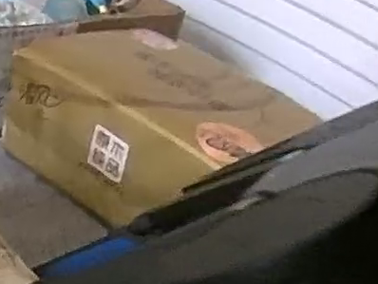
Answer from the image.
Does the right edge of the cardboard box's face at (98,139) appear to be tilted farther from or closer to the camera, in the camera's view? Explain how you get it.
Normal (right, down, forward): (-0.58, 0.16, -0.80)
Result: Closer to the camera
